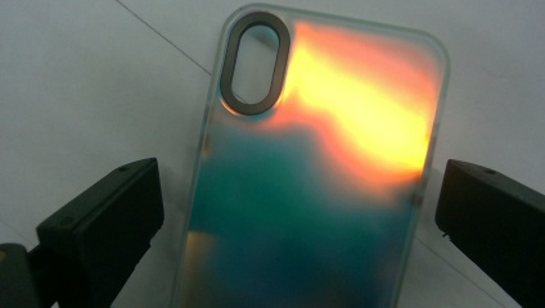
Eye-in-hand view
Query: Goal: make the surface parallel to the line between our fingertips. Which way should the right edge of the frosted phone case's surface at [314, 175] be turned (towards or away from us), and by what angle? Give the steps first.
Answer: Normal (right, down, forward): x=-0.03, y=0.08, z=-1.00
Line between the fingertips: x=1.00, y=0.01, z=0.01
Result: turn it away from us by 2 deg
